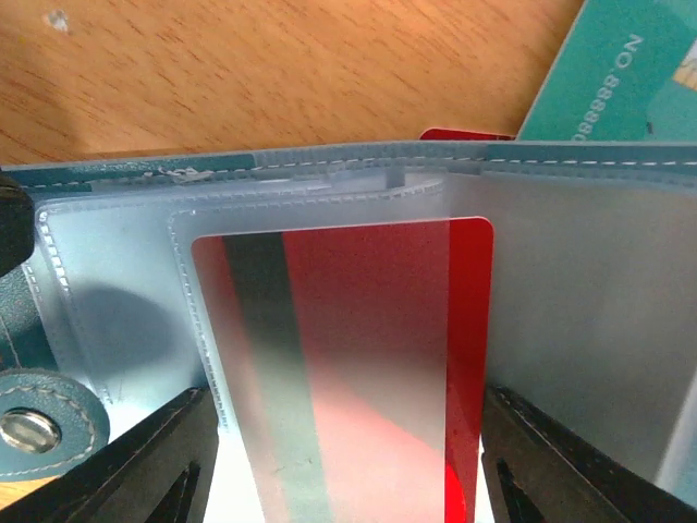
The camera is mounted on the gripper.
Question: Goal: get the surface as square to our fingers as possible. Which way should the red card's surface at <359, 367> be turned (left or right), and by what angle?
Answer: 0 deg

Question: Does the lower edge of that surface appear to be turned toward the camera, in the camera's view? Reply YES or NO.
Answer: NO

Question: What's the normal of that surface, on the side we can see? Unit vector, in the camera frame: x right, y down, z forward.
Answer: x=0.00, y=0.41, z=-0.91

